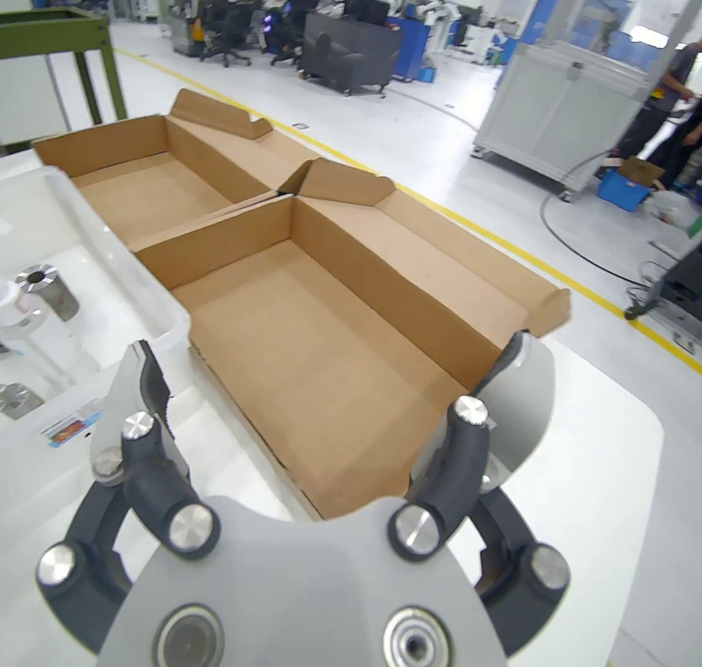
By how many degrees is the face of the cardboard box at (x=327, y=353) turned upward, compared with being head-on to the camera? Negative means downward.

32

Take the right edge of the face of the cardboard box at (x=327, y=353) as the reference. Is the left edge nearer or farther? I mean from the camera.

Nearer

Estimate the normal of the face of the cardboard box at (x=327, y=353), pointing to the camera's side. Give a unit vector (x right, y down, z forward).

[0.22, -0.58, -0.78]

